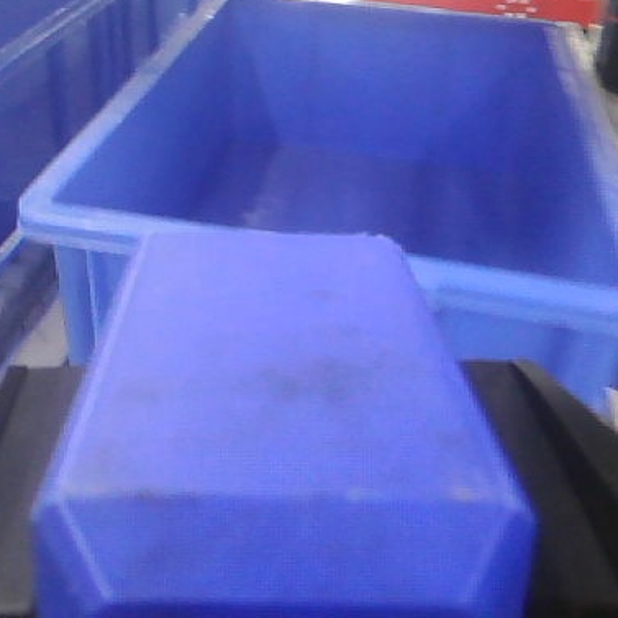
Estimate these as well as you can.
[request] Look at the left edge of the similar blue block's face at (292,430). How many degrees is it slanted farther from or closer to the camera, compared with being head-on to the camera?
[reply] 3 deg closer to the camera
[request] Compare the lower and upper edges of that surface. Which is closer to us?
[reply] the lower edge
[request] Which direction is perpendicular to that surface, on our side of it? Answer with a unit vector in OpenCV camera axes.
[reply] [0.04, -0.86, -0.51]
